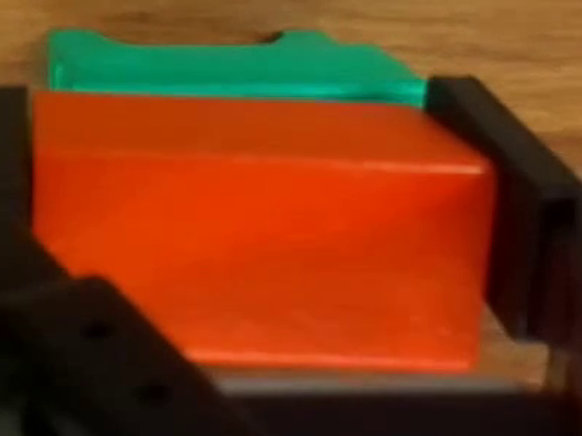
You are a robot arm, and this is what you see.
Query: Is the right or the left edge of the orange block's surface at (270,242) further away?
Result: The right edge.
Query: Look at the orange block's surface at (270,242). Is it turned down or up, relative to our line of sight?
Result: Down.
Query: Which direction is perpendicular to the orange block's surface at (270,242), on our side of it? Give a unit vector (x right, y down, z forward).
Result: [0.20, 0.36, -0.91]
